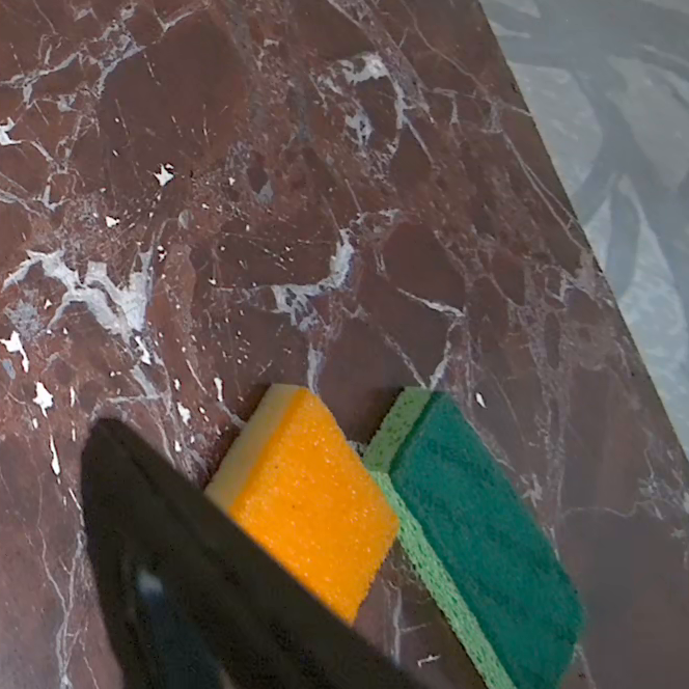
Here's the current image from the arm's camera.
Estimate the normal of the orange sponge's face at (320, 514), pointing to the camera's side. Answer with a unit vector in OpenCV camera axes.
x=0.83, y=-0.13, z=-0.54

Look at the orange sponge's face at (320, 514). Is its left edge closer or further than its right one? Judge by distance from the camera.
closer

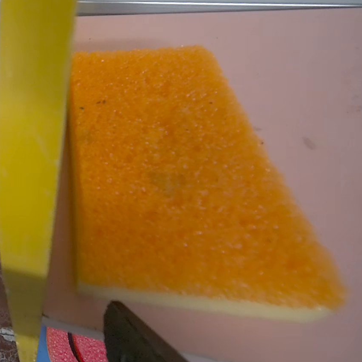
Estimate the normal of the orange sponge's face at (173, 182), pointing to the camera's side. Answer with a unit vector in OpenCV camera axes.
x=0.32, y=-0.56, z=-0.76

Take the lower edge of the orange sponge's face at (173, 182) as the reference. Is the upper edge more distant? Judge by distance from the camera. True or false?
true

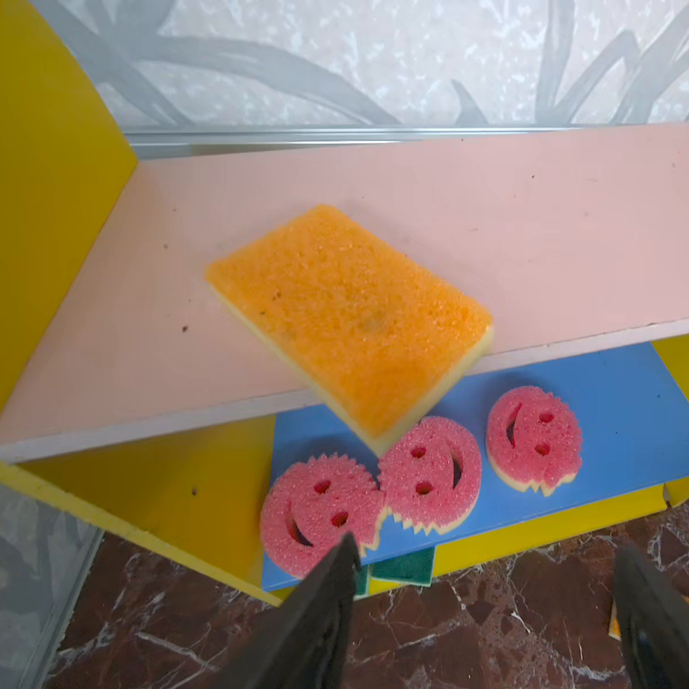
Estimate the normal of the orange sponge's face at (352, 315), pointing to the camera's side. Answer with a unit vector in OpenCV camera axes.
x=-0.21, y=-0.61, z=-0.76

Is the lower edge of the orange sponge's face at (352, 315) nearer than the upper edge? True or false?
true

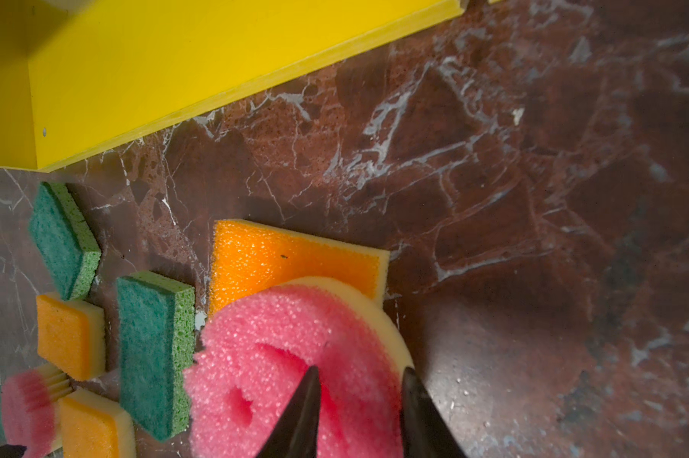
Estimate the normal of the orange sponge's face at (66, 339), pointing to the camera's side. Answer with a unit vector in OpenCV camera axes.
x=-0.45, y=0.06, z=-0.89

